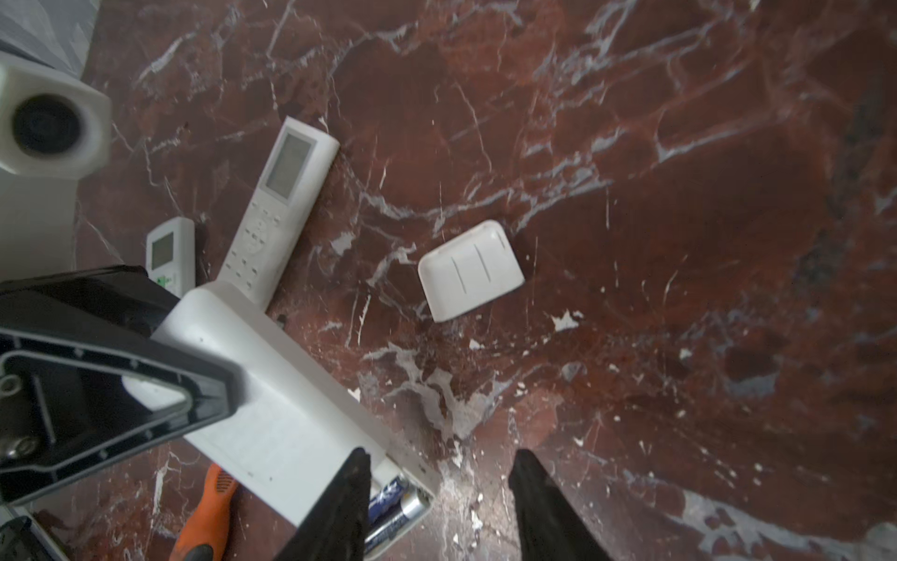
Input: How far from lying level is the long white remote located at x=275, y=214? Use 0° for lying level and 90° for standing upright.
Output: 0 degrees
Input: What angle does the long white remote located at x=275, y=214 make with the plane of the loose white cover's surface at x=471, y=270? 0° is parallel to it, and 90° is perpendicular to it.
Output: 8 degrees
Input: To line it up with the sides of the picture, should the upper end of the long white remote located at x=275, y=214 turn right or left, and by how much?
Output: Turn it left by 21 degrees
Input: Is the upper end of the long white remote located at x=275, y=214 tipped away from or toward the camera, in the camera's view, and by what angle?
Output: Toward by 3 degrees
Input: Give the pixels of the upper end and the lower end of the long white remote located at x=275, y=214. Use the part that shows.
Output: x=309, y=123 and x=240, y=304
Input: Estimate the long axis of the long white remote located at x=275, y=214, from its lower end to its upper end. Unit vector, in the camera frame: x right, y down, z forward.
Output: (0.40, -0.92, -0.02)
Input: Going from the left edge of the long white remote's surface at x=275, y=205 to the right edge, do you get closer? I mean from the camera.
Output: Yep
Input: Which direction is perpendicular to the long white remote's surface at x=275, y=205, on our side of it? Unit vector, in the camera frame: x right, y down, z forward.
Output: (-0.35, -0.15, -0.92)
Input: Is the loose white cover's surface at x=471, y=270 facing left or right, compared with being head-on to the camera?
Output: Left
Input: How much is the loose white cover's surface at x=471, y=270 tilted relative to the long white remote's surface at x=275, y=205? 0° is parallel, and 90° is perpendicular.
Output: 14 degrees
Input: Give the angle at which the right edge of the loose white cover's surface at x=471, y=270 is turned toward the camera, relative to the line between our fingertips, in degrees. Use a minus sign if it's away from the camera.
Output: 17
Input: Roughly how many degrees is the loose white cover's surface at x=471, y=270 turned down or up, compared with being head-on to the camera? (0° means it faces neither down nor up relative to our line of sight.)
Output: Down by 2 degrees
